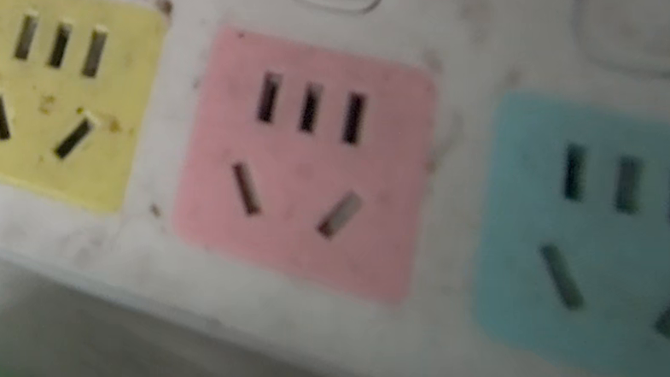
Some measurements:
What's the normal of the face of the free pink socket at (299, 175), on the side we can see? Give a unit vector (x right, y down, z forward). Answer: [0.26, -0.11, -0.96]
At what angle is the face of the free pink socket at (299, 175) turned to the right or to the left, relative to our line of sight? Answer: Right by 13°
